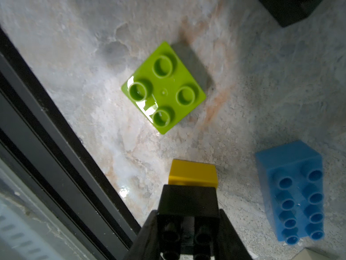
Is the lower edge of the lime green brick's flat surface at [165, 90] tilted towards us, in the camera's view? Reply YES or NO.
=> NO
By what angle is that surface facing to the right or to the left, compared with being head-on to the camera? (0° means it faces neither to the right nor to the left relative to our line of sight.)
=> To the left by 5°
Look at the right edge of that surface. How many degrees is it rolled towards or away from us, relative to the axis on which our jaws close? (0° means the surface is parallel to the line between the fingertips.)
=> Away from us by 2°
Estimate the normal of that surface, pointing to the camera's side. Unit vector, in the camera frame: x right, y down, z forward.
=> [-0.04, 0.42, -0.91]
